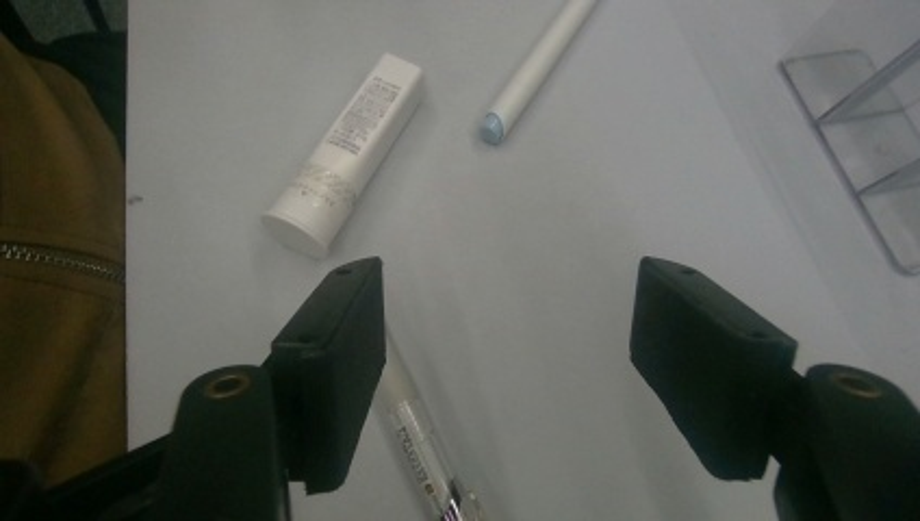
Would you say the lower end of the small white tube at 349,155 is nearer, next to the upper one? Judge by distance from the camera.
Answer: yes
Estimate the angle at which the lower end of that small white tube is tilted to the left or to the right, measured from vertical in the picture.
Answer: left by 33 degrees
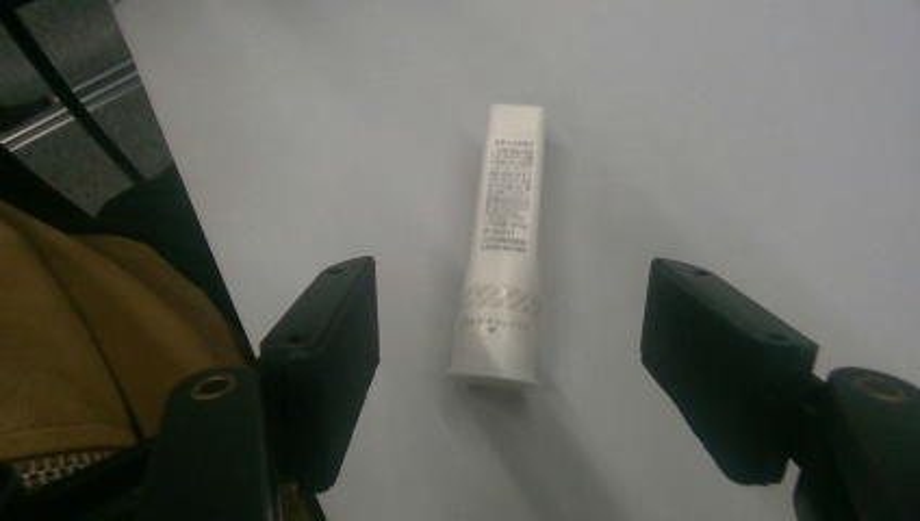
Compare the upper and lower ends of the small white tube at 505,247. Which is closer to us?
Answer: lower
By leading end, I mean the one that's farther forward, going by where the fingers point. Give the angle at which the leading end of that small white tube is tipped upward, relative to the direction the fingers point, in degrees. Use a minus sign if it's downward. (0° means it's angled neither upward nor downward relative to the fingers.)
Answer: 52
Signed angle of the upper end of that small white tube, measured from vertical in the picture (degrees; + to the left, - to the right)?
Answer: -5
